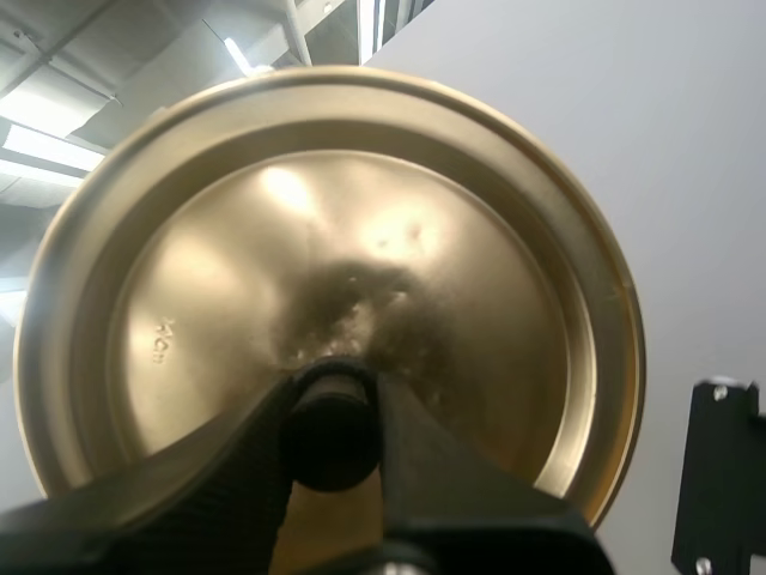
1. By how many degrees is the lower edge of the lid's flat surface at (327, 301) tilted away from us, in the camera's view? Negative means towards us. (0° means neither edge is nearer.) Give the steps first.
Normal (right, down, forward): [0.03, 0.02, -1.00]
Result: 3
